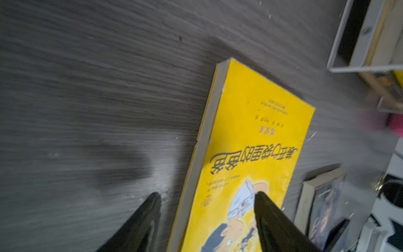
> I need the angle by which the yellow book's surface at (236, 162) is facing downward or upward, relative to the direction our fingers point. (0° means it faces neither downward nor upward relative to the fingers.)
up by 12°
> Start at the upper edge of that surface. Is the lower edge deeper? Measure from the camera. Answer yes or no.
yes
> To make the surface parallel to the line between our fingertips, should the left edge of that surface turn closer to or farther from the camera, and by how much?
turn it farther from the camera by 29°
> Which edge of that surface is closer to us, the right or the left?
left
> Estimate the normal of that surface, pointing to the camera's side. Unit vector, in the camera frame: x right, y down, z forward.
(0.46, 0.25, -0.85)
